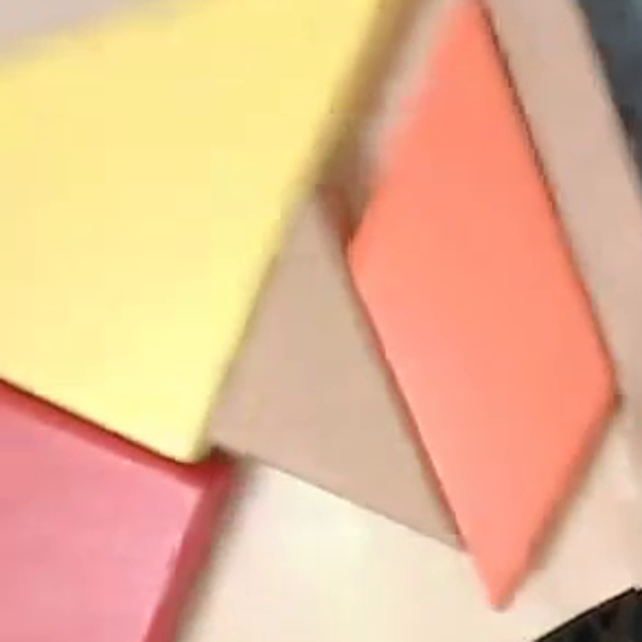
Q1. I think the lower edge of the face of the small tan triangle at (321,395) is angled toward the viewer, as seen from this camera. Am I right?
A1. No.

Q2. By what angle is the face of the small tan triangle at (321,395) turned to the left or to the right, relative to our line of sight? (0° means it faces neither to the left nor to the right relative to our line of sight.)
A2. 20 degrees to the left.

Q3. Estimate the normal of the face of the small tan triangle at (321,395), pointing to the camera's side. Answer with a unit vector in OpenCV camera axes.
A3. x=-0.34, y=0.16, z=-0.93

